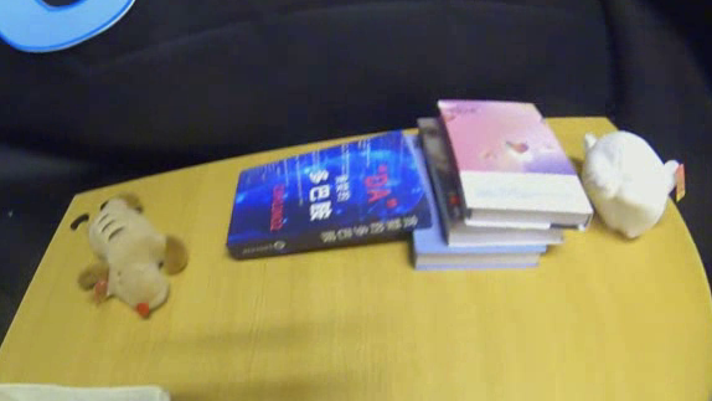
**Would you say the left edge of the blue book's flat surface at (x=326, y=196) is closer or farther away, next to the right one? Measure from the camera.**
farther away

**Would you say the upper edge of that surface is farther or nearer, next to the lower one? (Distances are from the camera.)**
farther

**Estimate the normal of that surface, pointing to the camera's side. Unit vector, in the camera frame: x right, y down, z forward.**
(-0.26, -0.72, -0.64)

